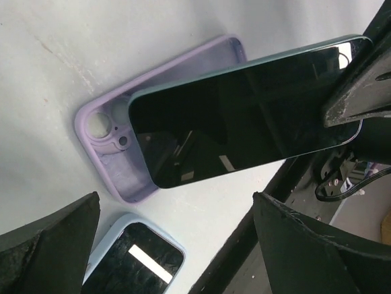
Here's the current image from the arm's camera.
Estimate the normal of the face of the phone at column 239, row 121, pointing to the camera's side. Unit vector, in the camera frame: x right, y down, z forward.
[0.16, 0.45, -0.88]

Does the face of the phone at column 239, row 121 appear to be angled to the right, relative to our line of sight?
Yes

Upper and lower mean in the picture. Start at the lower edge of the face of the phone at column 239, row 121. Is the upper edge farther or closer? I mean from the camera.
Closer

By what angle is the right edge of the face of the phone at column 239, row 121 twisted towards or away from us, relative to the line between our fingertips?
6 degrees away

